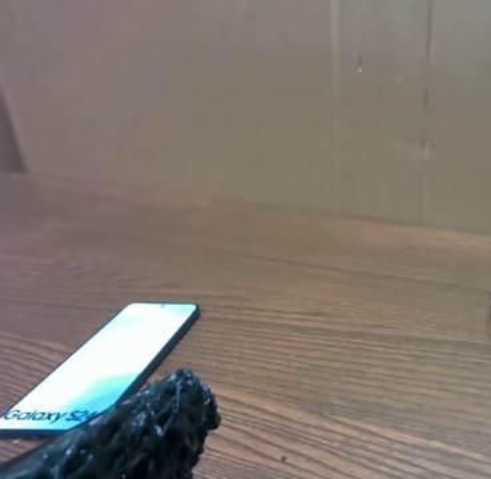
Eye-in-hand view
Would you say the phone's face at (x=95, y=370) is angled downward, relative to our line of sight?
Nope.
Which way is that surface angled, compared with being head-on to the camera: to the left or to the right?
To the left.
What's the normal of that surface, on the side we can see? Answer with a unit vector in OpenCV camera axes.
[-0.16, -0.91, -0.39]
